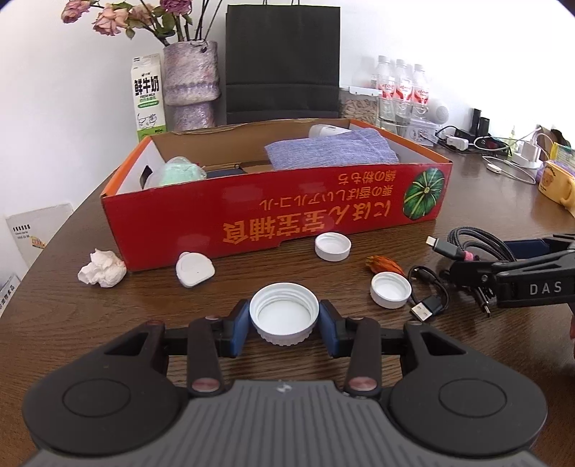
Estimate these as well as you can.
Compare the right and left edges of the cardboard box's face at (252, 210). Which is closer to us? Left.
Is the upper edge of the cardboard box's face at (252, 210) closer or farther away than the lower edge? Closer.
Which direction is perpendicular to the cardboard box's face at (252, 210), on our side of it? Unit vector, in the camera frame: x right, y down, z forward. [0.30, 0.56, -0.77]
